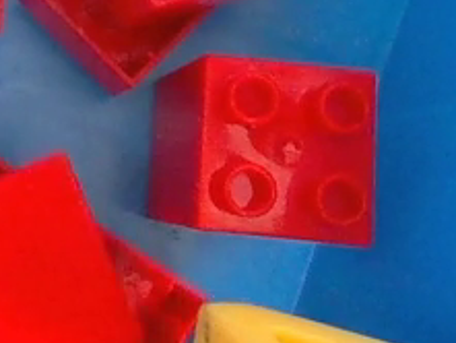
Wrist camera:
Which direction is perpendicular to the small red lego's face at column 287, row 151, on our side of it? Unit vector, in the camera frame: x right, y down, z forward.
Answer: x=0.26, y=-0.02, z=-0.96
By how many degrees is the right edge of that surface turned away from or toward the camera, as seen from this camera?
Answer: away by 19°
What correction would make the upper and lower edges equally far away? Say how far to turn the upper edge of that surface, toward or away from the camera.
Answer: turn it toward the camera by 3°
